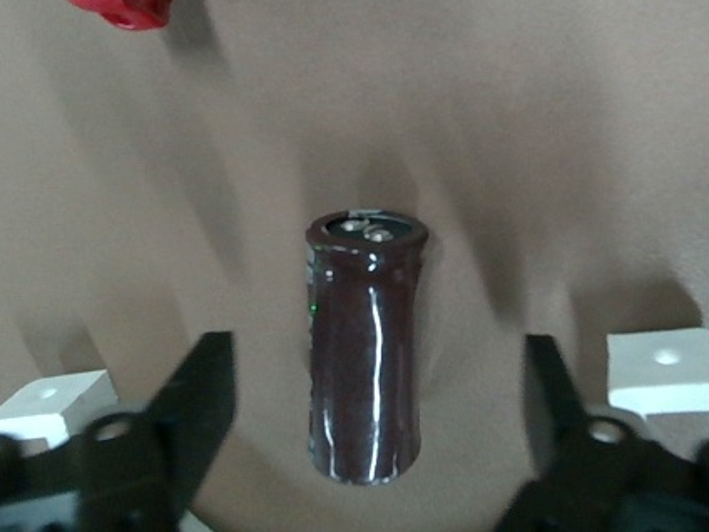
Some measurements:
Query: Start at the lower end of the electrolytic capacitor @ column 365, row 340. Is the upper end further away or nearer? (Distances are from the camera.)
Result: nearer
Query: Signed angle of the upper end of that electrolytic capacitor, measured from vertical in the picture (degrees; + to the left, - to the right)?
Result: -1
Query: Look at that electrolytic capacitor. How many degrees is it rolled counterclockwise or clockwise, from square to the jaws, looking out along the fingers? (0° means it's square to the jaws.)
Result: 3 degrees clockwise
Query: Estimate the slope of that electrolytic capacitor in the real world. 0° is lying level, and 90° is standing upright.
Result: 6 degrees
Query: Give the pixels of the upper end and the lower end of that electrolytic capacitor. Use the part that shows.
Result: column 368, row 211 and column 361, row 484
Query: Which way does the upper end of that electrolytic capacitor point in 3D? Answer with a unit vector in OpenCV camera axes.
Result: x=0.01, y=-0.95, z=-0.31
